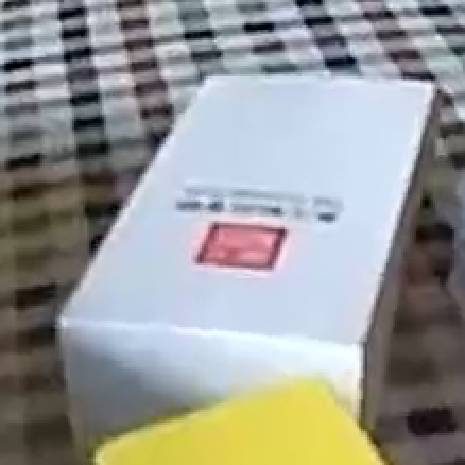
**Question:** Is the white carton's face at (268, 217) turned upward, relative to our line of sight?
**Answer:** Yes

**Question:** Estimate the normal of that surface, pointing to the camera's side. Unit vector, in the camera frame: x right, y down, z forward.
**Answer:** x=-0.05, y=-0.85, z=-0.53

